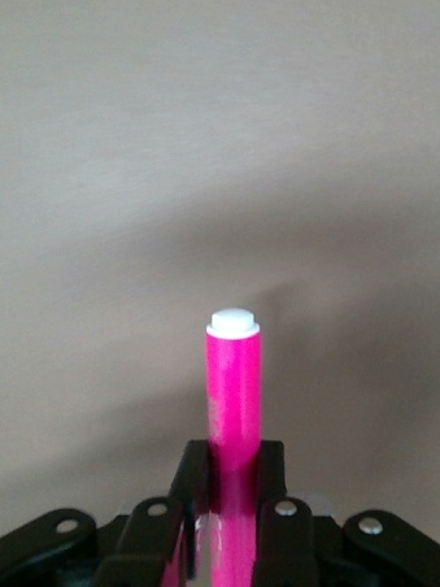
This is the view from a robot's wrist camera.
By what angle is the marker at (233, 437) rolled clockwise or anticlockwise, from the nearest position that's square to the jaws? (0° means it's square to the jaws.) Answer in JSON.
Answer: {"direction": "clockwise", "degrees": 2}
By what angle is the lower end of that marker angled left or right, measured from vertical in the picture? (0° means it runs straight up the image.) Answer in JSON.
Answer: {"direction": "none", "degrees": 0}
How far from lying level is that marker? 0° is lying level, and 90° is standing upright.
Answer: 0 degrees
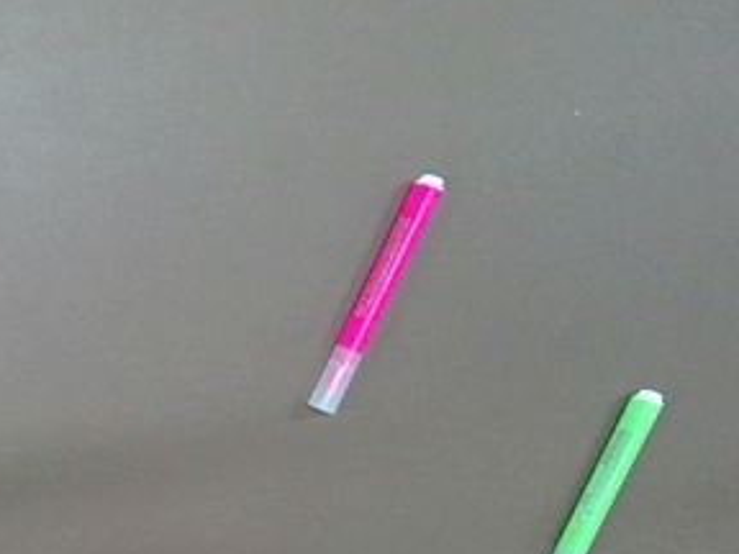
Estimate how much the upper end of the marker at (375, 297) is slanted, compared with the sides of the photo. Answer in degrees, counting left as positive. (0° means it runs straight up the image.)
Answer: -26
